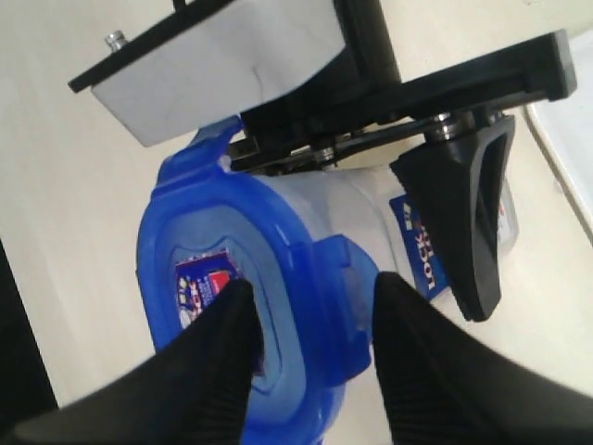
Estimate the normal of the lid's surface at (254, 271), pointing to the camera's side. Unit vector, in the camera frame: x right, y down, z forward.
x=-0.61, y=0.17, z=-0.78
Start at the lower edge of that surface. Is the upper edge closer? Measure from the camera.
Yes.
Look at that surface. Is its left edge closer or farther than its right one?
Farther.
